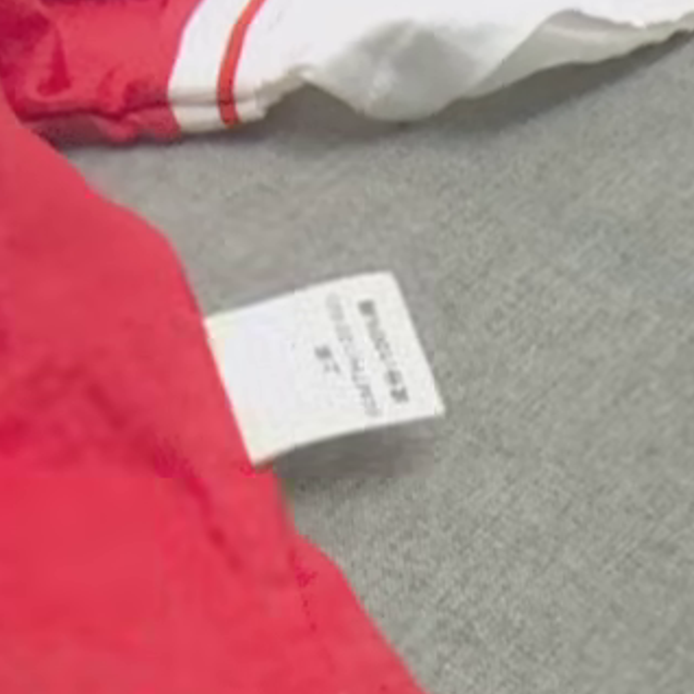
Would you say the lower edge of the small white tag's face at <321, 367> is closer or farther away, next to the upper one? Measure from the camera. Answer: closer
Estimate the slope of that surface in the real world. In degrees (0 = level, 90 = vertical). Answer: 18°
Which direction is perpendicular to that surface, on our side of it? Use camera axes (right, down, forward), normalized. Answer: x=0.00, y=-0.49, z=-0.87
